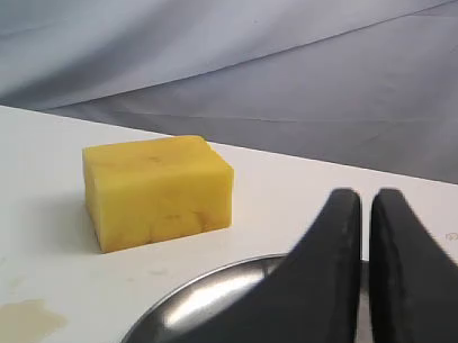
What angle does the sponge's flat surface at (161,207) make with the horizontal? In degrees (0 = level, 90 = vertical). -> 88°.
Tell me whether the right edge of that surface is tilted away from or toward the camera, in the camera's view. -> Away from the camera.
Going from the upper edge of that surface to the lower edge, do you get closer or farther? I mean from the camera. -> Farther.
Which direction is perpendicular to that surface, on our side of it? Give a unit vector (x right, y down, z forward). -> [0.36, 0.39, -0.85]
